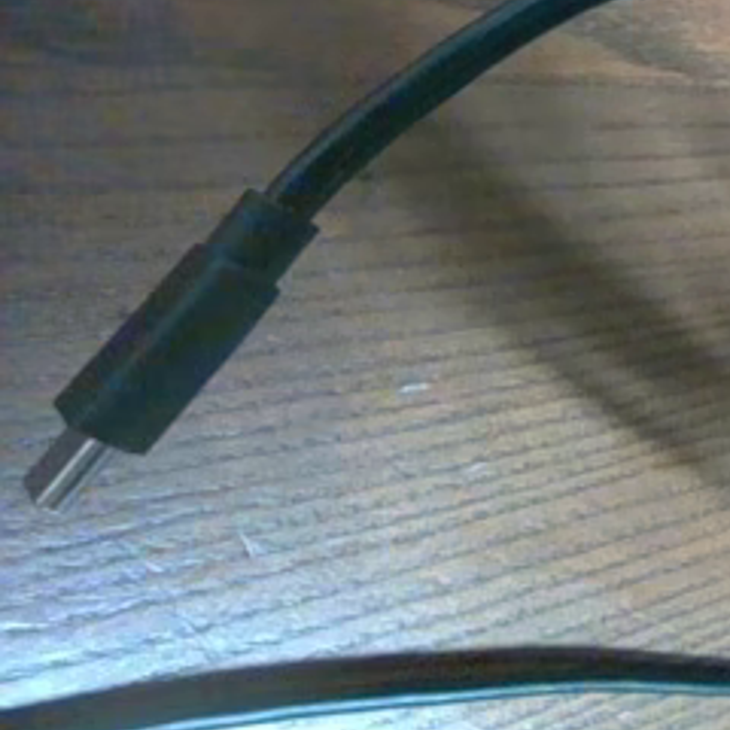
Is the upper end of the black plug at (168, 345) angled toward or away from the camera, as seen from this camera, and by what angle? away from the camera by 1°
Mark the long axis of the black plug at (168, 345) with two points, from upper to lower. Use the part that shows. (285, 207) and (32, 501)
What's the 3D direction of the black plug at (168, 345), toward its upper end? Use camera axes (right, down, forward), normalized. [0.54, -0.84, 0.08]
